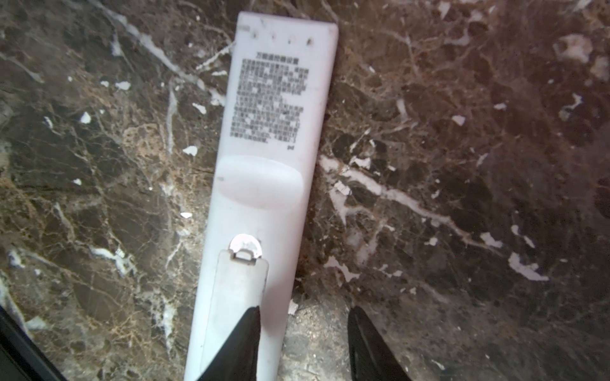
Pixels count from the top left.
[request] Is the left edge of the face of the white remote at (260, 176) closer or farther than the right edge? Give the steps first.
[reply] Normal (right, down, forward): (-0.08, 0.01, -1.00)
Result: Farther
